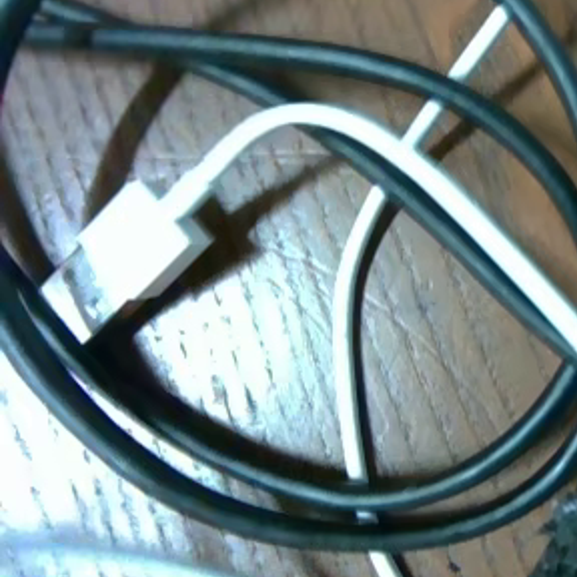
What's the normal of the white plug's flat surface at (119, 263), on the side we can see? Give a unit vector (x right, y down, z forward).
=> [-0.48, 0.01, -0.88]
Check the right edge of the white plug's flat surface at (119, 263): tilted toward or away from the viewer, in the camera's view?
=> Toward the viewer.
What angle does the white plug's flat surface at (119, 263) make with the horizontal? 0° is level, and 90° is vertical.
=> 8°.
